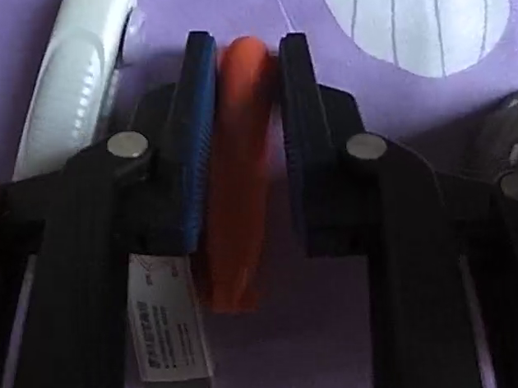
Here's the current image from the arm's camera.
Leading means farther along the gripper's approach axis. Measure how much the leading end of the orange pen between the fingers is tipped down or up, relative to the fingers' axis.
up by 44°
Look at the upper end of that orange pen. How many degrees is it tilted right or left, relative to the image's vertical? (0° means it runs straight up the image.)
right by 4°
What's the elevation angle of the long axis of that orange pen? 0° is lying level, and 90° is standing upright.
2°
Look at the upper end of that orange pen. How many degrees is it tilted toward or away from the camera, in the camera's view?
away from the camera by 2°
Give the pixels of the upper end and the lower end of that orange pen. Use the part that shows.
(248, 37) and (227, 313)
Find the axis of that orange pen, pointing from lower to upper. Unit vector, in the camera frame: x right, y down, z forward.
x=0.07, y=-1.00, z=0.00
